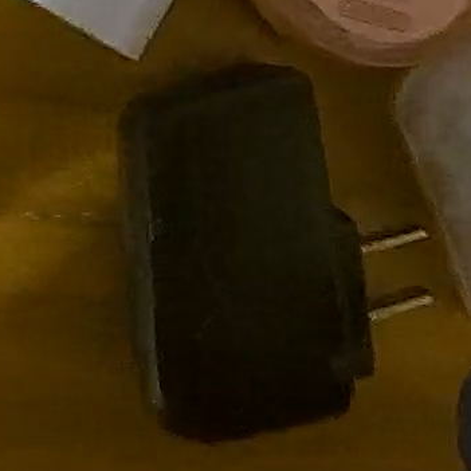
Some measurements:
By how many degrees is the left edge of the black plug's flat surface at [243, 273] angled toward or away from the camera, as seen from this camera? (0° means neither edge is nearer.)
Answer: Toward the camera by 13 degrees
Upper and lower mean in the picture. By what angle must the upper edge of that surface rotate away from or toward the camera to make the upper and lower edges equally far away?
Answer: Turn it away from the camera by 16 degrees
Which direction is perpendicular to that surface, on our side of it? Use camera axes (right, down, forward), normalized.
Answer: x=0.22, y=0.22, z=-0.95
